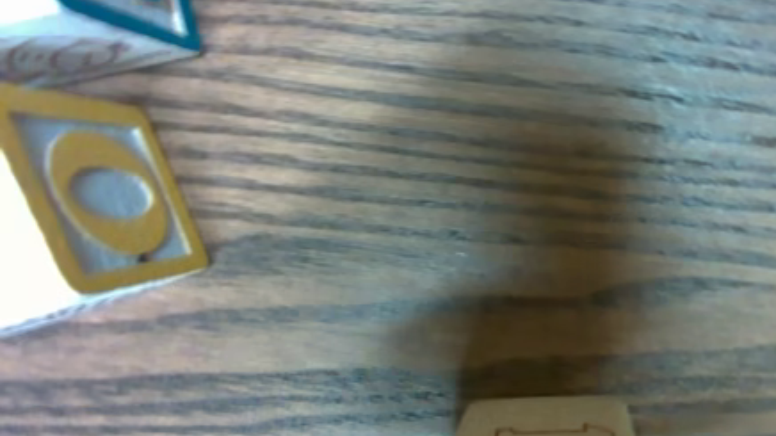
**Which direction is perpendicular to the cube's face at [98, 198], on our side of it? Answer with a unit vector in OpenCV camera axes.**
x=0.89, y=-0.32, z=-0.33

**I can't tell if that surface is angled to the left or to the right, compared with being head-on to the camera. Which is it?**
To the right

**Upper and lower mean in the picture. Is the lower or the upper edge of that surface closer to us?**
The lower edge

